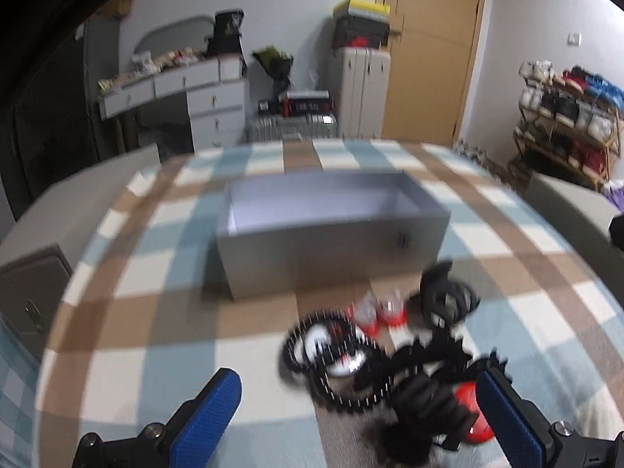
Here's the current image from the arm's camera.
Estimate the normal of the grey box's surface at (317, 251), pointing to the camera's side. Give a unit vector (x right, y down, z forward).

(0.18, 0.54, -0.82)

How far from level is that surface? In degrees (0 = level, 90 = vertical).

89°

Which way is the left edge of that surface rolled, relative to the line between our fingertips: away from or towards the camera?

towards the camera

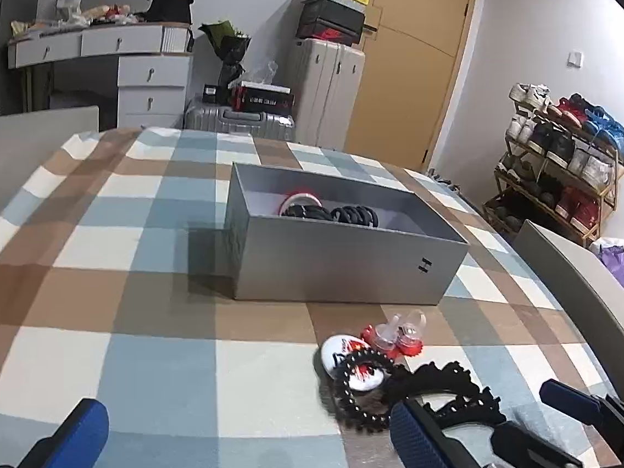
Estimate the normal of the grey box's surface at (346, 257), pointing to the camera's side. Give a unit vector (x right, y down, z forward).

(0.28, 0.51, -0.81)

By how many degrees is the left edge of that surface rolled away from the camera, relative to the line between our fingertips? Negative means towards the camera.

-7

